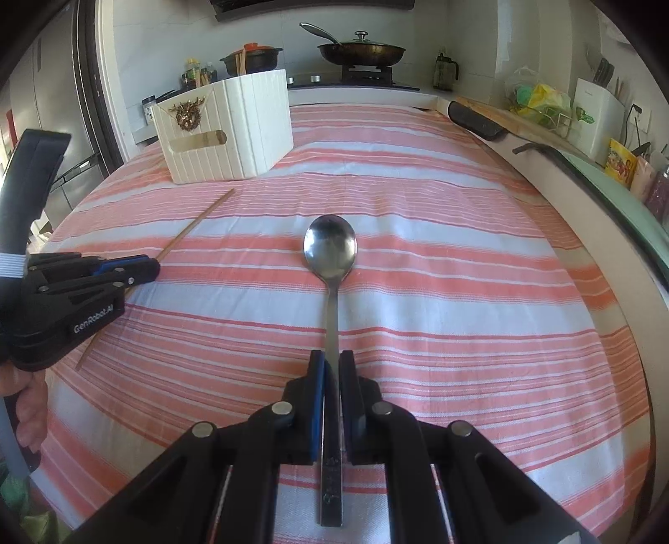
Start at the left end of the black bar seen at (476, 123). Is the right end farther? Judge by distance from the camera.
Nope
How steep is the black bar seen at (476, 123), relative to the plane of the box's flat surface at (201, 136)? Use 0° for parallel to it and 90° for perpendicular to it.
81°
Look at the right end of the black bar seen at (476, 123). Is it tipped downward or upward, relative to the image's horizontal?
Down
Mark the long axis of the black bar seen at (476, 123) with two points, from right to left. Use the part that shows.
(504, 140) and (447, 108)
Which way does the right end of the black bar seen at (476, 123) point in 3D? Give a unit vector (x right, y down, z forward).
[-0.07, 0.70, -0.71]
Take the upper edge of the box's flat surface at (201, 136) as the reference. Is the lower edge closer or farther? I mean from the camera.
Farther
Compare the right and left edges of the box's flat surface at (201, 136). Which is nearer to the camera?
Right
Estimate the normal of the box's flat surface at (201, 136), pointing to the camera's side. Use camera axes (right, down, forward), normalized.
[-0.22, 0.72, -0.66]
